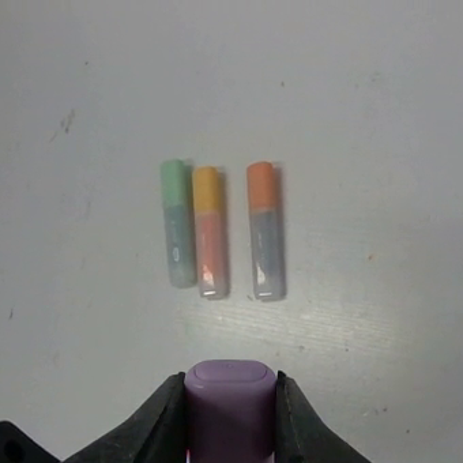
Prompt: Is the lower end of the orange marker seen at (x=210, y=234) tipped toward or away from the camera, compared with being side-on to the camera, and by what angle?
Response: toward by 14°

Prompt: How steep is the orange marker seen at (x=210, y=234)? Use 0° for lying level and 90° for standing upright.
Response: 5°

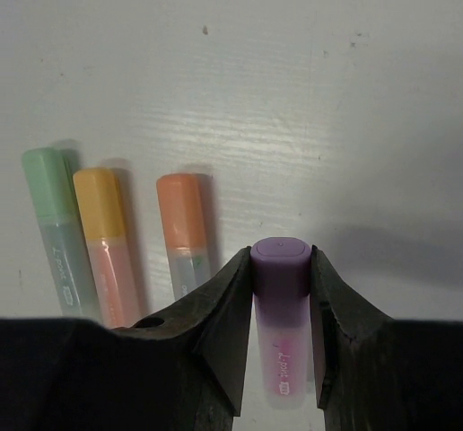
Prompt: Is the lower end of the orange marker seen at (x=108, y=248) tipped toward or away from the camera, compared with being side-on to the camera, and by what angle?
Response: away by 14°

